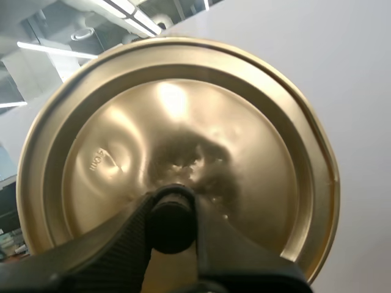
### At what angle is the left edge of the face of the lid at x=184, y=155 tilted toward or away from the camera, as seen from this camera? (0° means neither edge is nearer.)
Away by 5°

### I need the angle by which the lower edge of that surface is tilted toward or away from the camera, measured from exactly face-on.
Away by 8°

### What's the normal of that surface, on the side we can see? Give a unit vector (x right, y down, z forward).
x=-0.03, y=0.10, z=-0.99

